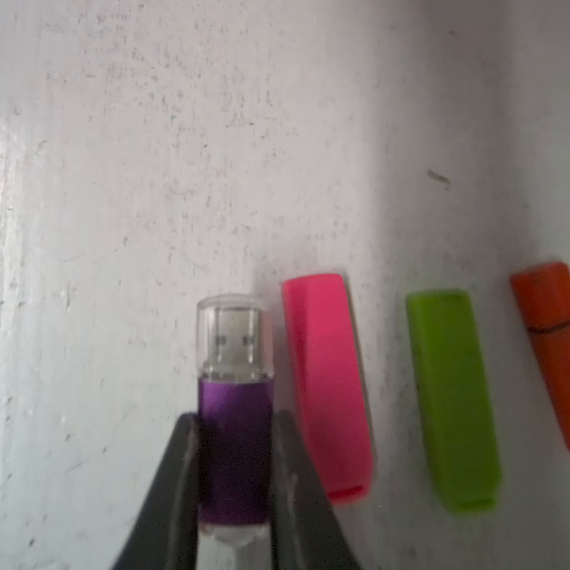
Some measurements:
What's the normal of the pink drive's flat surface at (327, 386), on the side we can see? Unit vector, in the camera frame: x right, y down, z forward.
(0.25, -0.01, -0.97)
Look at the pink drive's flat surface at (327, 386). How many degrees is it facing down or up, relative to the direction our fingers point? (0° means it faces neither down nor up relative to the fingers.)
Up by 38 degrees.
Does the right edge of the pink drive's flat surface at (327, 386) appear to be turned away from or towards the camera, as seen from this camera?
Away.
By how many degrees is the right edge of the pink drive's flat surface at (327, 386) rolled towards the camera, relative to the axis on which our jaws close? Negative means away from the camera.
-8
